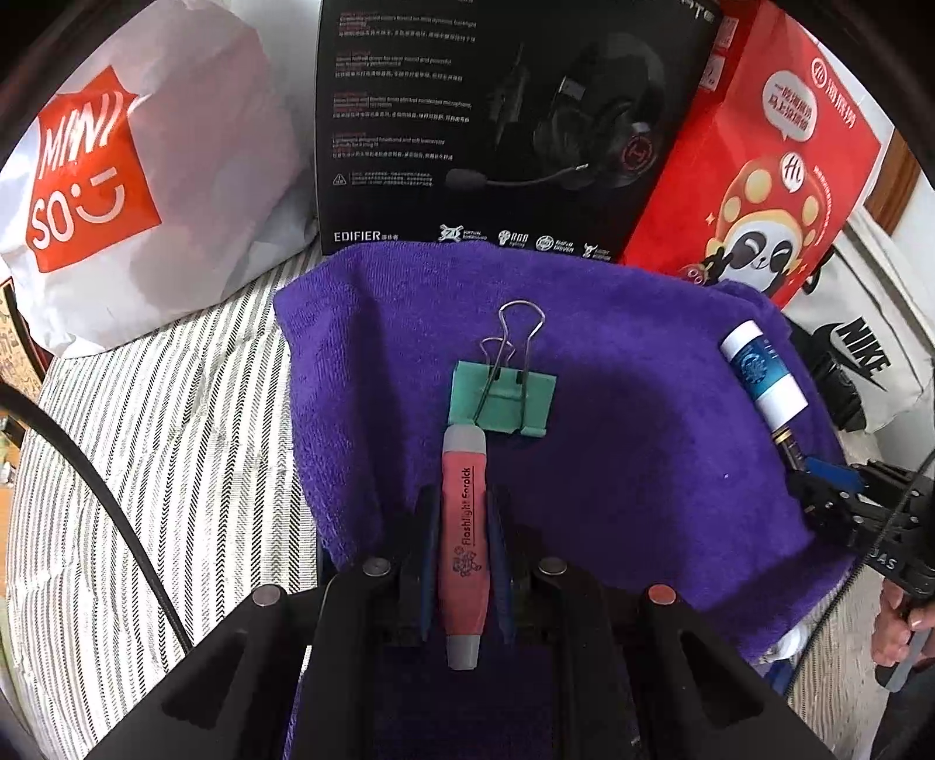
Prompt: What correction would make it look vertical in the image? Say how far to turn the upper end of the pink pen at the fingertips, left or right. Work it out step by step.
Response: Ends: upper (462, 424); lower (464, 669)
Result: turn it right by 1 deg

